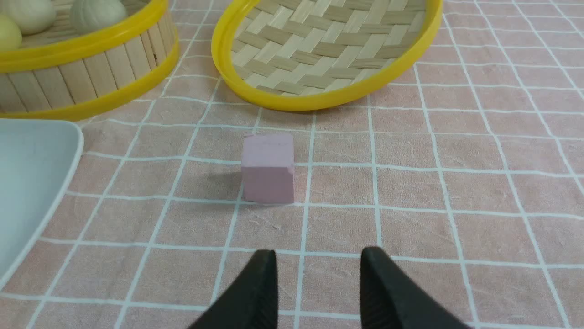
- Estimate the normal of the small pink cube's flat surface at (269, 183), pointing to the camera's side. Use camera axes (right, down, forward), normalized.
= [-0.07, 0.68, -0.73]
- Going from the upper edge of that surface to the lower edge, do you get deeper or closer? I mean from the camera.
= deeper
